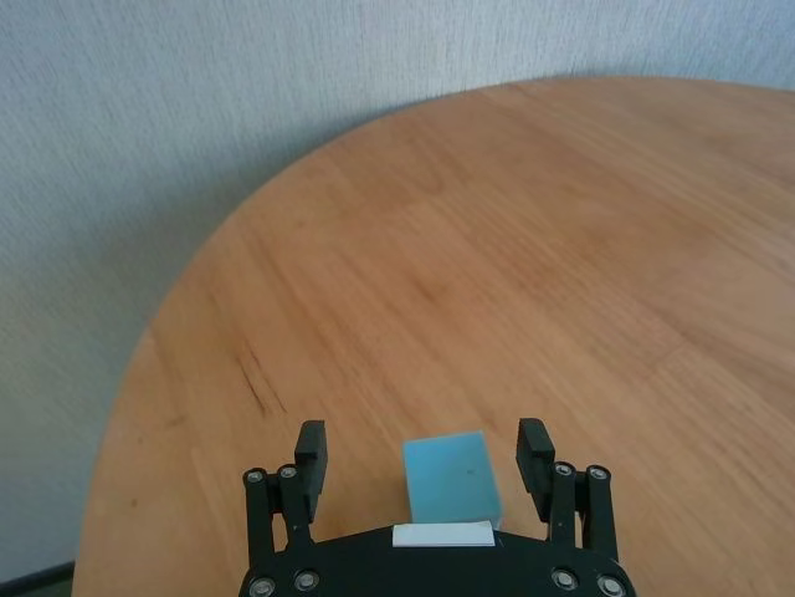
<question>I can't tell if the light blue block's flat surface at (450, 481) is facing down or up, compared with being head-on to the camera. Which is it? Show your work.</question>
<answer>Normal (right, down, forward): [-0.06, -0.67, -0.74]
Result: Up.</answer>
